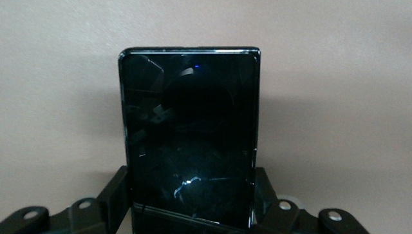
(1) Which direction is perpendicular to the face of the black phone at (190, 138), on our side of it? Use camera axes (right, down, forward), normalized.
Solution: [-0.04, 0.31, -0.95]
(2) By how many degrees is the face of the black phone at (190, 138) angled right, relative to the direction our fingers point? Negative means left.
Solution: -2
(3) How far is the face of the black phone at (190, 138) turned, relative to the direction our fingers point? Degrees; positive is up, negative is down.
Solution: -5
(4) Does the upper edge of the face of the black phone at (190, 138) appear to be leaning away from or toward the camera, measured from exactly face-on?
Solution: toward the camera
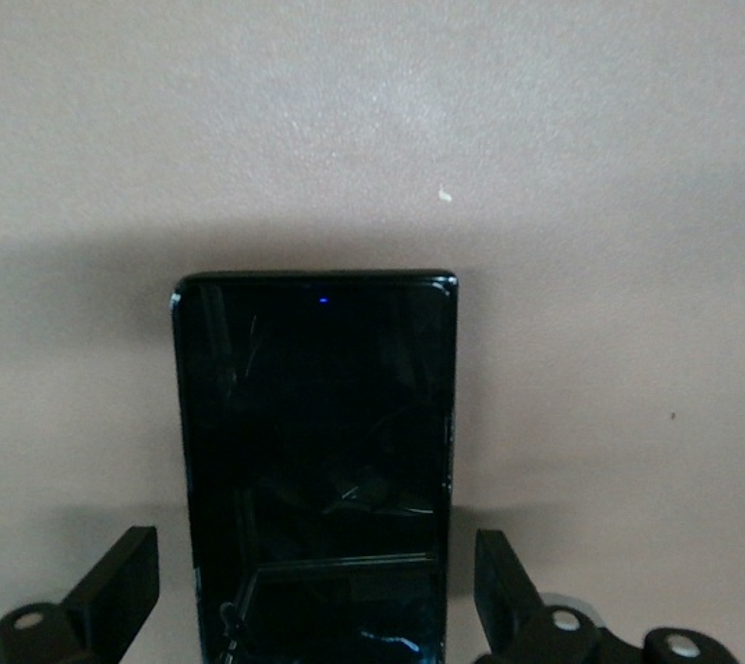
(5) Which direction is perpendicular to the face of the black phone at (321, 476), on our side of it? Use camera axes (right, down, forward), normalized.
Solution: [0.12, 0.21, -0.97]
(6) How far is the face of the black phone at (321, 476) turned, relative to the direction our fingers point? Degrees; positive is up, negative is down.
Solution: -8
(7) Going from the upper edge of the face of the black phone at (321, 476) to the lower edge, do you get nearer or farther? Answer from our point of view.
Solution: farther
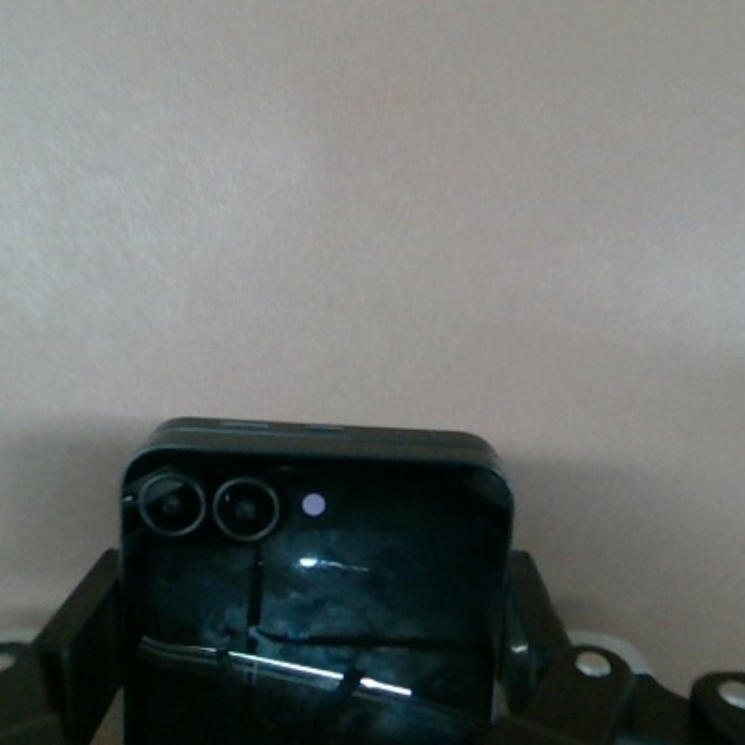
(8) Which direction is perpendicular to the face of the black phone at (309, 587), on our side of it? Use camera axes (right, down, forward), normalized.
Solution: [0.04, 0.18, -0.98]
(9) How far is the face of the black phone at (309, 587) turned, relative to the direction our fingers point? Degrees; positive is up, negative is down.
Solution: 0
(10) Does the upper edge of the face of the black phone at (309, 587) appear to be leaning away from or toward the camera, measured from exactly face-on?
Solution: toward the camera
